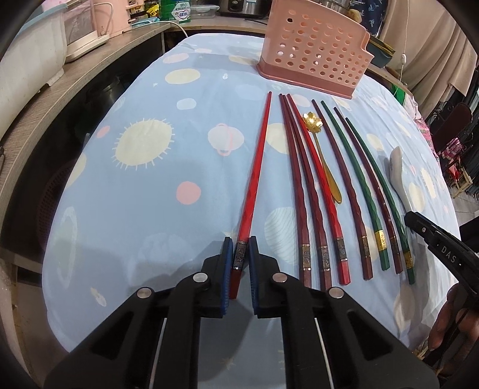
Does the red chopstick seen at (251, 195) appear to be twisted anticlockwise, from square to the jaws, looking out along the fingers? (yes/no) no
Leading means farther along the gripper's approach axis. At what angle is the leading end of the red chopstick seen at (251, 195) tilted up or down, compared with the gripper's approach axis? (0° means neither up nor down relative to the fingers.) 45 degrees up
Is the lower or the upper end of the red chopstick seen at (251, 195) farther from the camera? upper
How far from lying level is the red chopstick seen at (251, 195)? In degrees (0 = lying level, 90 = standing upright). 1 degree
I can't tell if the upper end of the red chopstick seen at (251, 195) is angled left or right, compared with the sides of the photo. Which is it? right
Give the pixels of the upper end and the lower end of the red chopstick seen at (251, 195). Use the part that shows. (269, 91) and (230, 298)
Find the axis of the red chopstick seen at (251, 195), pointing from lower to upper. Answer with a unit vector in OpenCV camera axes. (0.19, -0.85, 0.49)
